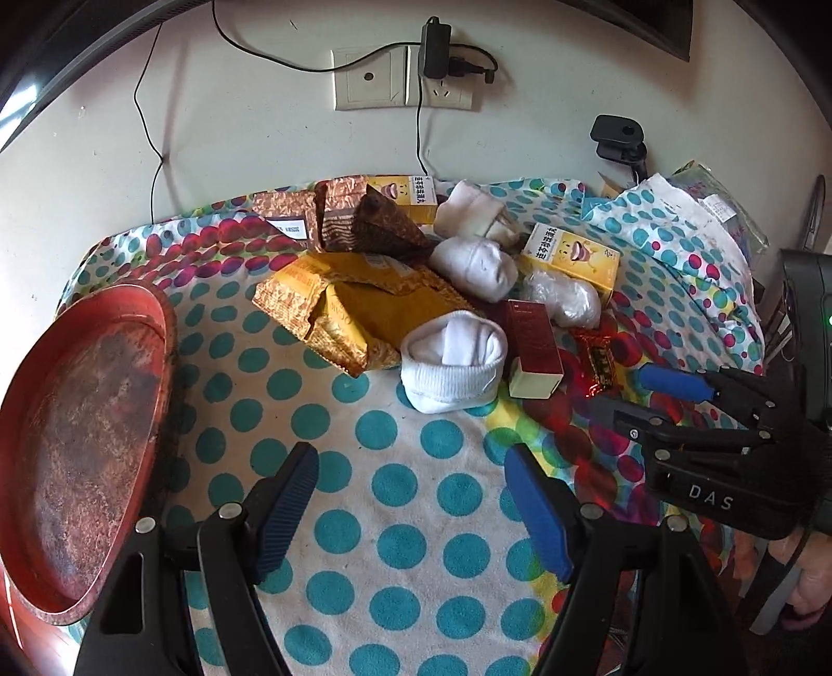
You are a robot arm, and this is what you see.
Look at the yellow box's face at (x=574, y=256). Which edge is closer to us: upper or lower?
the lower edge
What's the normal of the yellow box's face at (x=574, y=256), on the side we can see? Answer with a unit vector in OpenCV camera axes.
[-0.18, -0.50, -0.85]
